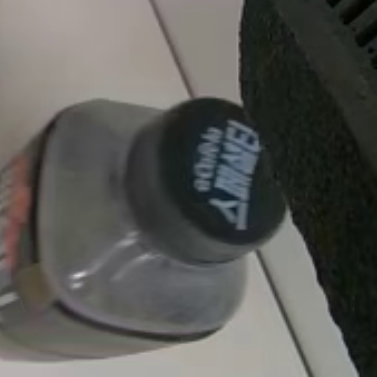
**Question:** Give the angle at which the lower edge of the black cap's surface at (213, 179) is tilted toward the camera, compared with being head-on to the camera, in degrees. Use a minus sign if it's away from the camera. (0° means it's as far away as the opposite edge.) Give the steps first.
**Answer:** Normal (right, down, forward): x=0.36, y=-0.21, z=-0.91
Result: 14

